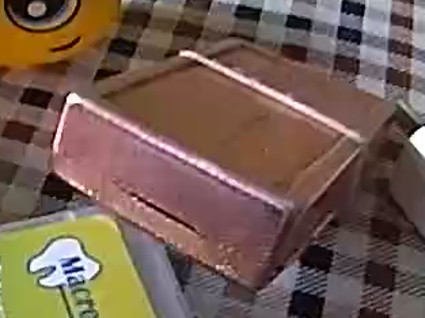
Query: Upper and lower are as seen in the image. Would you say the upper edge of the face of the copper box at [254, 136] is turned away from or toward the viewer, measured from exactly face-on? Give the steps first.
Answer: Normal (right, down, forward): x=0.24, y=-0.86, z=-0.44
Result: away from the viewer
